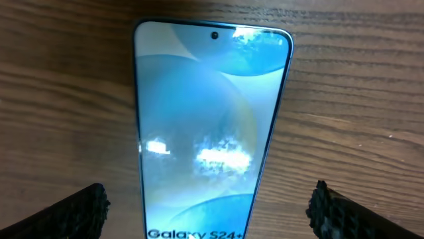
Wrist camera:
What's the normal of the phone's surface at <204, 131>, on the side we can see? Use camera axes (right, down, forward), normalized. x=0.03, y=0.45, z=-0.89
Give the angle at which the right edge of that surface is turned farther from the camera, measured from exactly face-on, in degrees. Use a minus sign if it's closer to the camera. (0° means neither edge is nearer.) 0
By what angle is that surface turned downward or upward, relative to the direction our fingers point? Down by 1°.
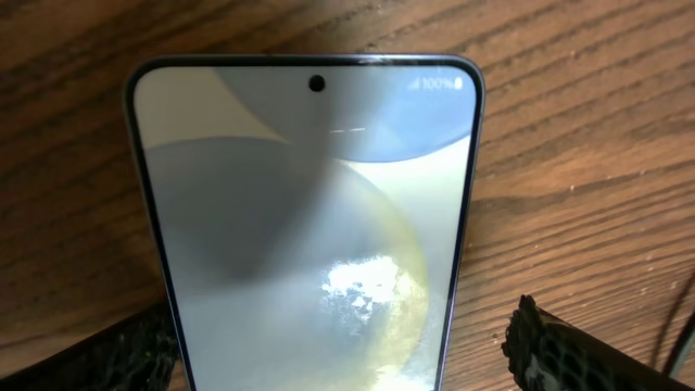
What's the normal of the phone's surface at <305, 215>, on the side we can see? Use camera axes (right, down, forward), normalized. x=0.13, y=0.37, z=-0.92
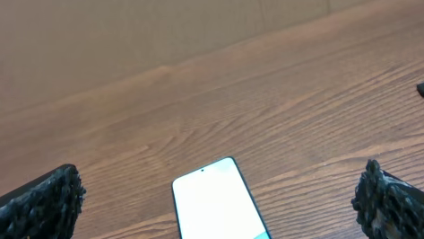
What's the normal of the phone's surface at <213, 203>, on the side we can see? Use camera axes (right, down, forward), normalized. x=-0.30, y=-0.76, z=-0.58
